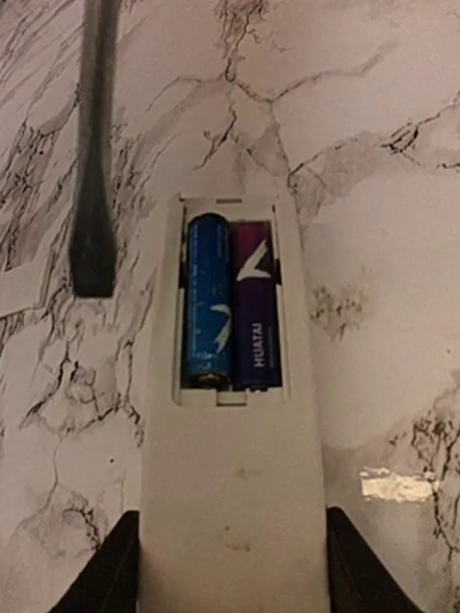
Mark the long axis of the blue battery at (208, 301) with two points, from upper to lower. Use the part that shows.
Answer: (208, 214) and (209, 388)
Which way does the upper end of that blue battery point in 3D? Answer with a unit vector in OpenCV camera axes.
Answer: (-0.03, -0.87, 0.49)
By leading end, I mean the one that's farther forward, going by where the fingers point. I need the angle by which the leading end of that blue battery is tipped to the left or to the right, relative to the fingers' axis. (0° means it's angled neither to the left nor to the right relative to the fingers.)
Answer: 1 degree left
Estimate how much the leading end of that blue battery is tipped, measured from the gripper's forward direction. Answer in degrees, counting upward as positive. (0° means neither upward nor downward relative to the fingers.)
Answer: 34
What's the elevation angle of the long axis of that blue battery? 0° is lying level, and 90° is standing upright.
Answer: 1 degree
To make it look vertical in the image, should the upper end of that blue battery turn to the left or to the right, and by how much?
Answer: 0 degrees
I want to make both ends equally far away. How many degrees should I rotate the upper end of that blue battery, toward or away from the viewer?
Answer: Turn it 31 degrees toward the viewer
